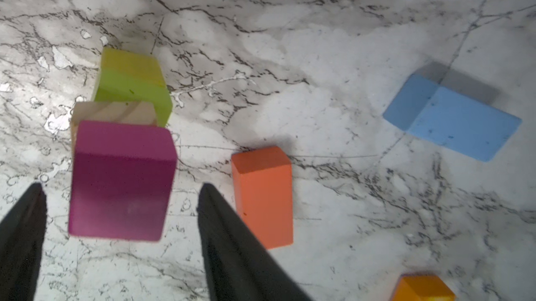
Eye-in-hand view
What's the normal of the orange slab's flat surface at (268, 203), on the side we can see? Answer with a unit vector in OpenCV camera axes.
[0.41, 0.59, -0.70]

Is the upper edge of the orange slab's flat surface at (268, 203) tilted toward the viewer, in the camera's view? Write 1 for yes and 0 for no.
1

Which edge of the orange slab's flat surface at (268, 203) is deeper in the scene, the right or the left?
right

